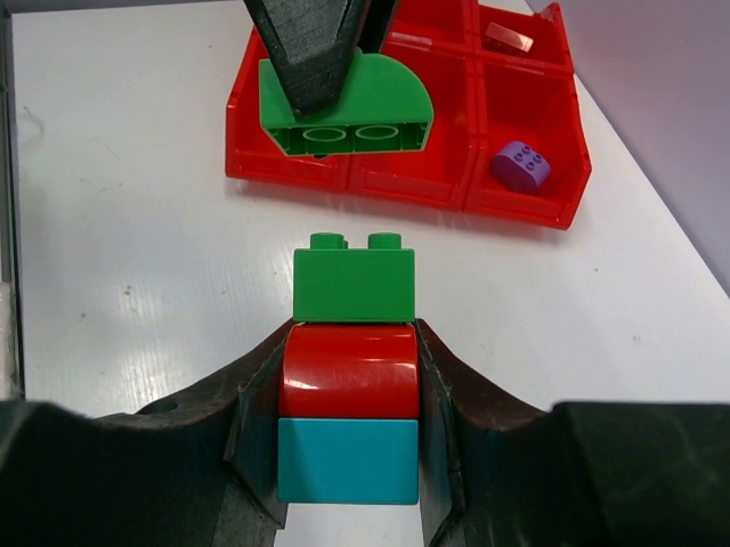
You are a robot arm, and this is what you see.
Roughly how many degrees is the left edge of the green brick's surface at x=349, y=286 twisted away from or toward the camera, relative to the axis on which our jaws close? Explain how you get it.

Normal (right, down, forward): [-0.03, -0.04, -1.00]
Line between the fingertips: [1.00, 0.00, -0.03]
Result: 0 degrees

